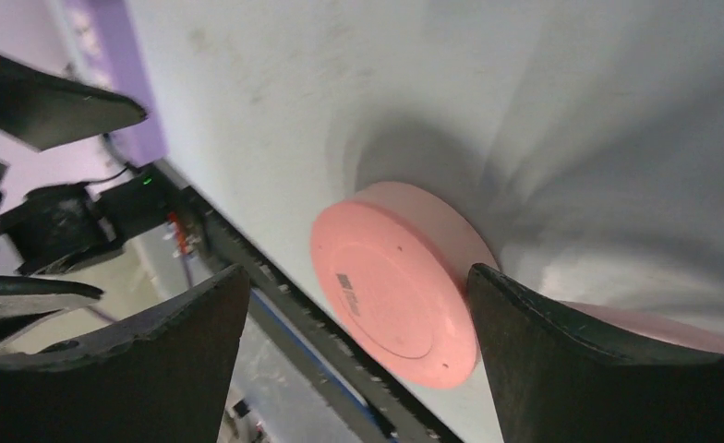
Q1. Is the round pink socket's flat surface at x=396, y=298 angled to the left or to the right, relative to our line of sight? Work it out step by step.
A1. Normal (right, down, forward): [-0.68, 0.43, -0.59]
Result: to the left

